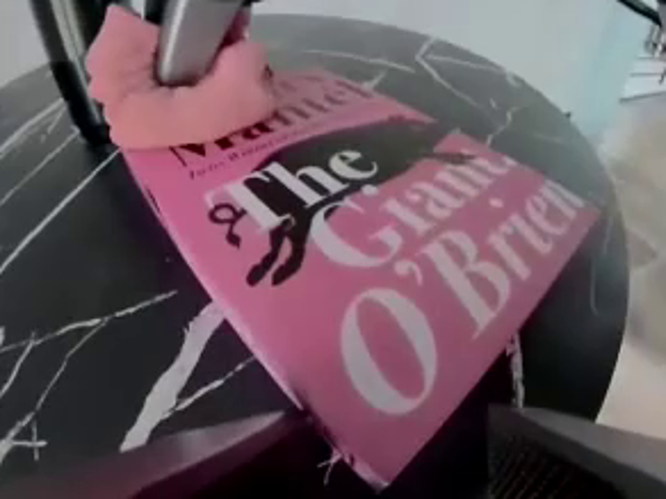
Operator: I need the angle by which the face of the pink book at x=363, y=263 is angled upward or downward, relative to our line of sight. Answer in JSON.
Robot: {"direction": "up", "degrees": 40}
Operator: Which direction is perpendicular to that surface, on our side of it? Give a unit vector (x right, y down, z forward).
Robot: x=-0.04, y=-0.67, z=-0.74
